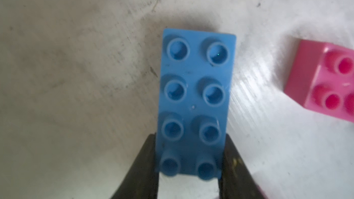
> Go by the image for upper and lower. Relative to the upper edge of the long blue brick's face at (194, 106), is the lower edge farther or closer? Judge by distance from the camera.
farther
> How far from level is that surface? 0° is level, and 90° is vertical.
1 degree
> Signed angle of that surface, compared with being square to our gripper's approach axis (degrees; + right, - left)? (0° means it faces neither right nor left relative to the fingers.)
-2
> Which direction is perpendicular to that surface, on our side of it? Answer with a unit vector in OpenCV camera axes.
[-0.10, 0.39, -0.92]
